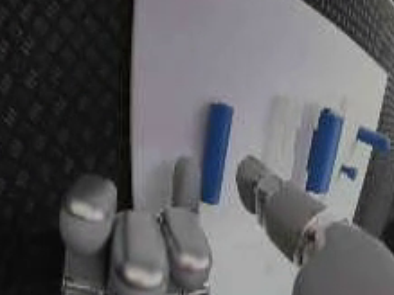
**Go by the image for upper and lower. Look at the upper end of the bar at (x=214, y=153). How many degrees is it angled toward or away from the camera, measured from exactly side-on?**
Toward by 5 degrees.

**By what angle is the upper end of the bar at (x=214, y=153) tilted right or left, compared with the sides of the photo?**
Right by 6 degrees.

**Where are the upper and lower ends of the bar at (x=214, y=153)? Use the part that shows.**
(x=220, y=102) and (x=209, y=204)

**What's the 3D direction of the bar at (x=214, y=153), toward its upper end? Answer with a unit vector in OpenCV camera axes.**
x=0.11, y=-0.99, z=-0.07

